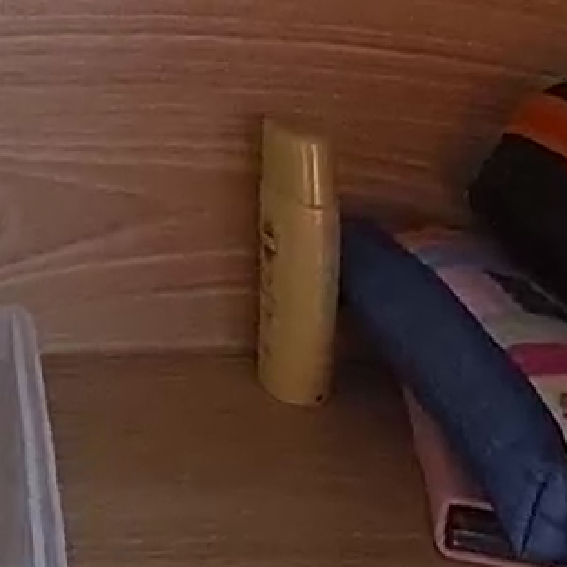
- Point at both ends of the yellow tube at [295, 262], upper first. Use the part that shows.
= [292, 119] and [291, 405]
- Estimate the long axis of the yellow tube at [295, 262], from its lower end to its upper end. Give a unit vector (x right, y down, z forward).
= x=0.06, y=-0.95, z=-0.30
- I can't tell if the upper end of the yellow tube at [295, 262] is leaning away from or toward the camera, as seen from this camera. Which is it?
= Toward the camera
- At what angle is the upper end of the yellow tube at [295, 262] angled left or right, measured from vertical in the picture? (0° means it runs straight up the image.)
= 0 degrees
